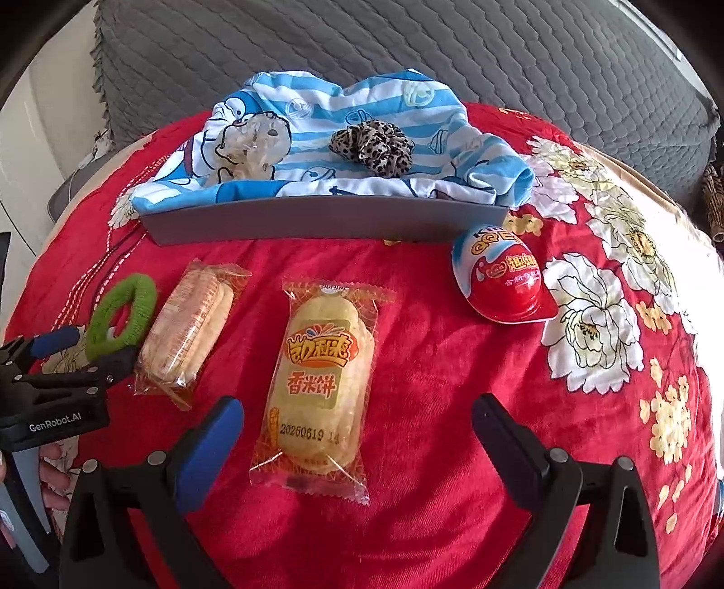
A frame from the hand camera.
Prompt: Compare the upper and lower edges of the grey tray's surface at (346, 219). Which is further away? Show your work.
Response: Normal (right, down, forward): [-0.10, 0.80, -0.60]
Result: The lower edge

